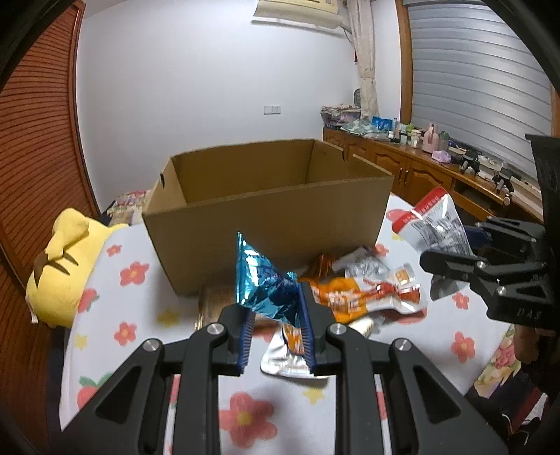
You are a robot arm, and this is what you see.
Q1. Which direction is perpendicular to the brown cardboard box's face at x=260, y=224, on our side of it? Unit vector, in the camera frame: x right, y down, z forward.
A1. [0.34, 0.56, -0.75]

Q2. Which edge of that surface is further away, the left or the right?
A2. the right edge

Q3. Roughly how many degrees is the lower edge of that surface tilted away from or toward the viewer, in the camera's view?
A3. 35 deg away from the viewer

